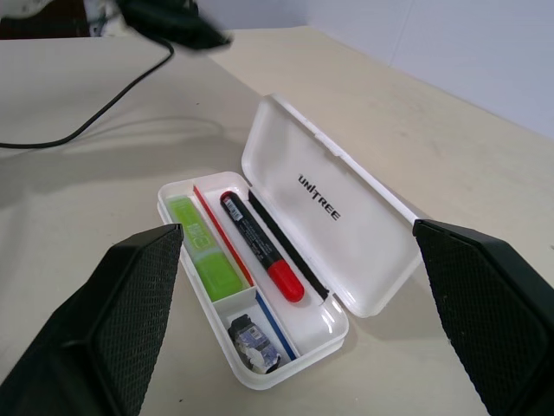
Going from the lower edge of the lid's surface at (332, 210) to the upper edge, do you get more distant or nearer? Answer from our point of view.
Nearer
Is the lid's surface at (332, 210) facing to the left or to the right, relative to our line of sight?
To the left
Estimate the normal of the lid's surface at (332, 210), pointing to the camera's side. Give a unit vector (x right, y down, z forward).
(-0.82, 0.11, -0.56)
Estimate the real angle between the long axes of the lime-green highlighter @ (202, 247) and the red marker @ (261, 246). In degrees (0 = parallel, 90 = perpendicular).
1 deg
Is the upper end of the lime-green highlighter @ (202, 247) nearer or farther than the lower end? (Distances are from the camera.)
Farther
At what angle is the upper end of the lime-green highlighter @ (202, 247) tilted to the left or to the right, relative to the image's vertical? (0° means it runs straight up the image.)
27 deg to the left
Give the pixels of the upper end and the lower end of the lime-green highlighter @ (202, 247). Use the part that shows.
(176, 196) and (229, 297)
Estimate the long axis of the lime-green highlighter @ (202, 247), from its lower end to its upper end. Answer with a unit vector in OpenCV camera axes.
(-0.49, -0.62, 0.61)
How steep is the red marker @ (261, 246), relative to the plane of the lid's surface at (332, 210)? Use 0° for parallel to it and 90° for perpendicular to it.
0 deg
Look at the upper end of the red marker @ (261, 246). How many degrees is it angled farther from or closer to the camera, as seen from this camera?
34 deg farther from the camera
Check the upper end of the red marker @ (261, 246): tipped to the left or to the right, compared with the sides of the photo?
To the left
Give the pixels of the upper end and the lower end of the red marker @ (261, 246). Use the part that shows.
(225, 192) and (299, 300)
